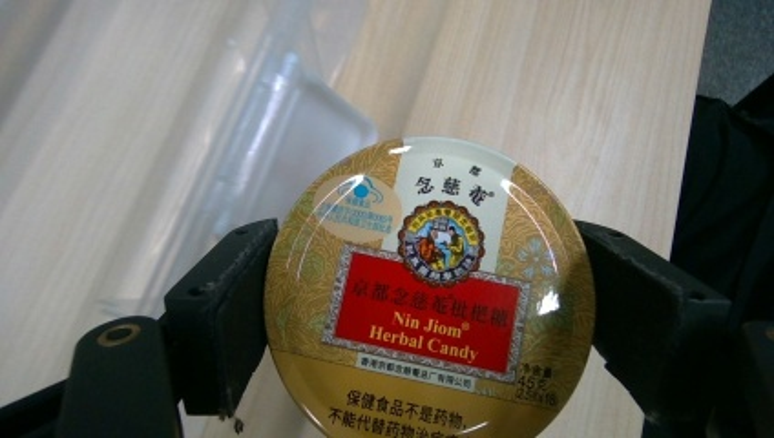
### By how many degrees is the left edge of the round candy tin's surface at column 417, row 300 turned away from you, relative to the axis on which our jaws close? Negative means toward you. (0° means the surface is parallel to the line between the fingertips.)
1

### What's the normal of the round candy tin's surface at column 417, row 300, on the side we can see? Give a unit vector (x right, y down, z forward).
(-0.02, -0.09, -1.00)

